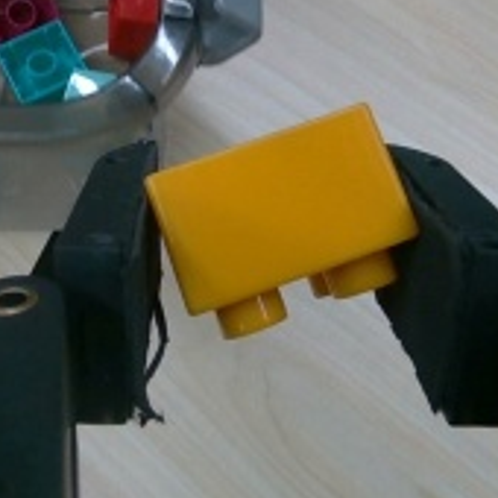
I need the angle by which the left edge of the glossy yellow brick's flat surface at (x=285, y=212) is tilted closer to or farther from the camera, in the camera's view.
6° closer
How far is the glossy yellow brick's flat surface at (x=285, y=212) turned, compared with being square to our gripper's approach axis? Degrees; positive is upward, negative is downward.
24
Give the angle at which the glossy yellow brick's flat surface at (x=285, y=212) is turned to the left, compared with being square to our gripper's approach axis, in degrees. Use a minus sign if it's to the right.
1
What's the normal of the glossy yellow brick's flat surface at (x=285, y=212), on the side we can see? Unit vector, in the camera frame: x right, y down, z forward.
x=0.04, y=0.05, z=-1.00
